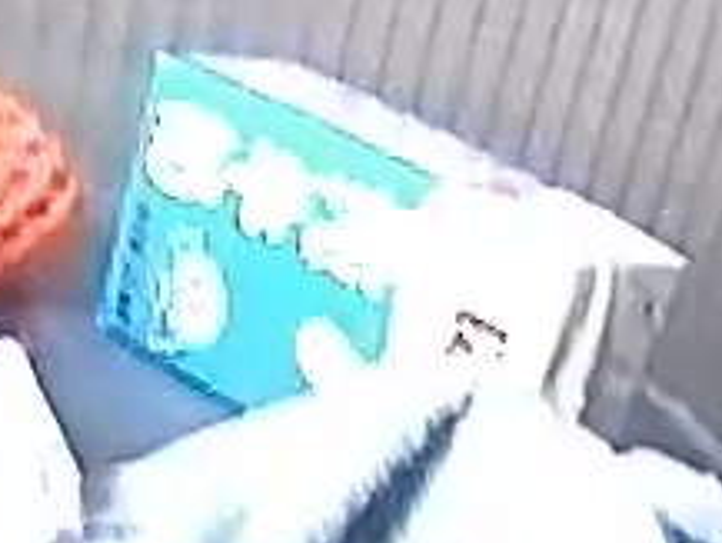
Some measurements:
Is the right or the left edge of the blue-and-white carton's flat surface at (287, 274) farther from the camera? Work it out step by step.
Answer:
Normal (right, down, forward): x=-0.64, y=0.01, z=-0.77
Result: the left edge
